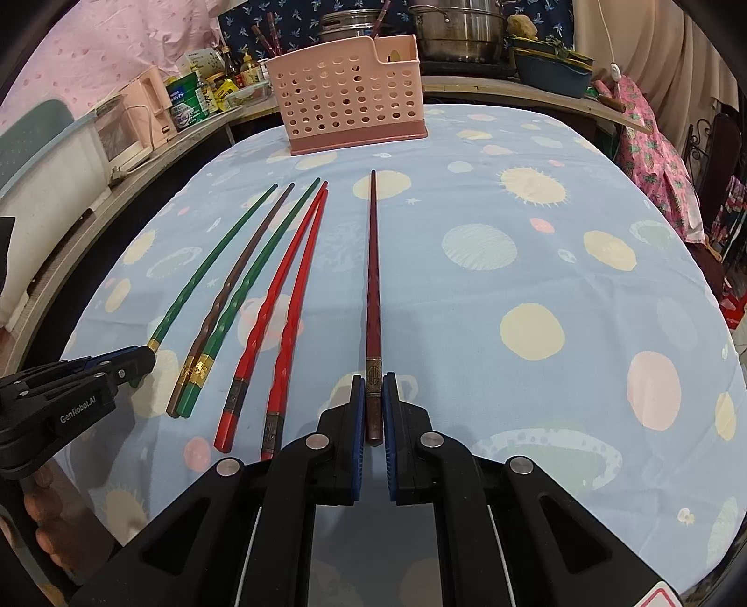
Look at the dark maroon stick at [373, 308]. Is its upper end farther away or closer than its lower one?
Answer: Farther away.
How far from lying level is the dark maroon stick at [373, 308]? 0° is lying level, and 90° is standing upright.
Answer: 0 degrees.
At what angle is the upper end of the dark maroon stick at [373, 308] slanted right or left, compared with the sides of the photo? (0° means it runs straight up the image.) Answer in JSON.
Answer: {"direction": "none", "degrees": 0}
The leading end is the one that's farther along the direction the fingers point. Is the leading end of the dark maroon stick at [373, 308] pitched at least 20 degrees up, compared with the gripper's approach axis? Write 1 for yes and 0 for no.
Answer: 1
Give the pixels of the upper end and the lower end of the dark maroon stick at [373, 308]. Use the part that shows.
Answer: [373, 171] and [374, 446]
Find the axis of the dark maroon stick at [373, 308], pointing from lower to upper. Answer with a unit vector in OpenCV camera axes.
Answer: x=0.00, y=-0.77, z=0.64
